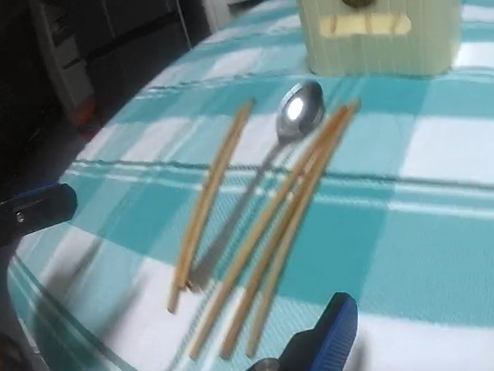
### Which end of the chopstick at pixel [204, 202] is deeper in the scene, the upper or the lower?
upper

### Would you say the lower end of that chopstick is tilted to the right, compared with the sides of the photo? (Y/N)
N

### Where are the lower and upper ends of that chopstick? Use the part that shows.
[172, 313] and [252, 98]

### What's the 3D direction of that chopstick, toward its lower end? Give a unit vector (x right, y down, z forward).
[-0.22, 0.67, -0.71]

